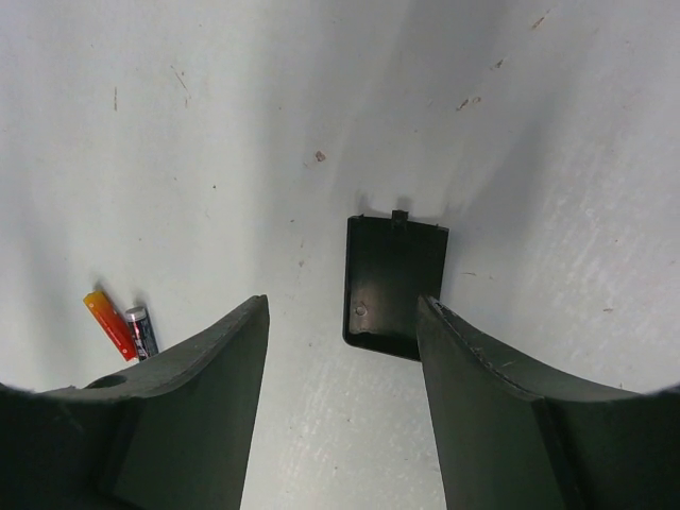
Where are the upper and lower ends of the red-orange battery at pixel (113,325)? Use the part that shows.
(91,293) and (134,357)
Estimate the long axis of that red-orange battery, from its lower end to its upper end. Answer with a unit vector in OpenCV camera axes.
(-0.54, -0.84, -0.04)
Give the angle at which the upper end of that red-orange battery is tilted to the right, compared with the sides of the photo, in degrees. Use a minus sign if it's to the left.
-34
